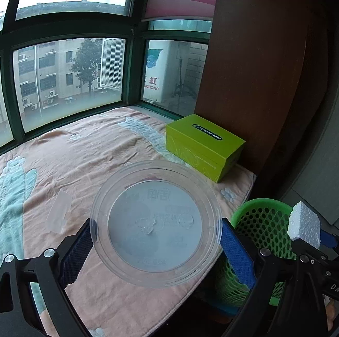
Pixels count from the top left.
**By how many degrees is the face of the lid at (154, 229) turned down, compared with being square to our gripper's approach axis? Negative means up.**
-34

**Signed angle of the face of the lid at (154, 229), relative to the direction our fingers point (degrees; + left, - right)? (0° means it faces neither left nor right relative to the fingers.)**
0

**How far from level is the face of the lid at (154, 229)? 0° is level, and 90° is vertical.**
29 degrees

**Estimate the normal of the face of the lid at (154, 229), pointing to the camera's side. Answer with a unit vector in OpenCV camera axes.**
[0.10, -0.36, -0.93]

